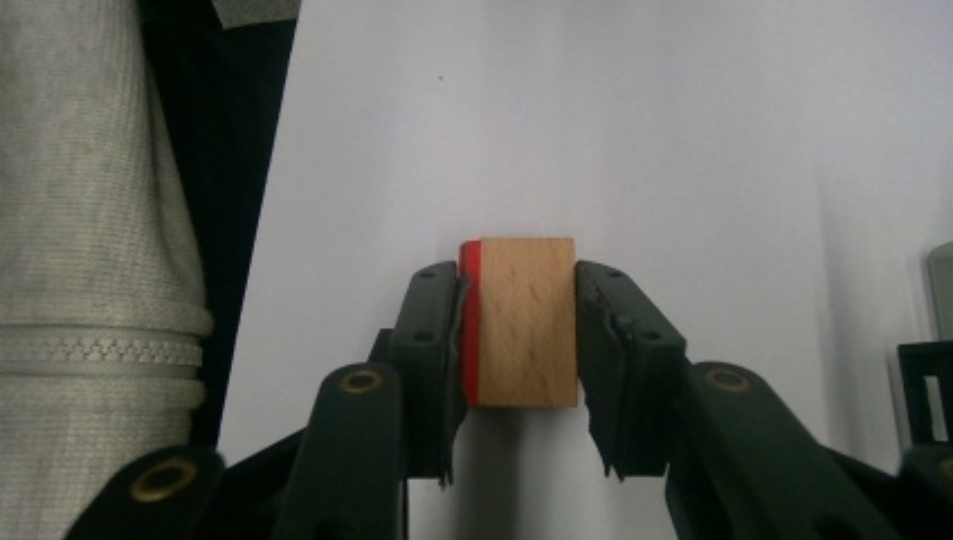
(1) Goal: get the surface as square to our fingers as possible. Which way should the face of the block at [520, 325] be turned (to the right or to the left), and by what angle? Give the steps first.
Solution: Normal (right, down, forward): x=-0.01, y=-0.24, z=-0.97
Fingers: x=-0.01, y=-0.31, z=0.95
Result: turn it 1 degree right
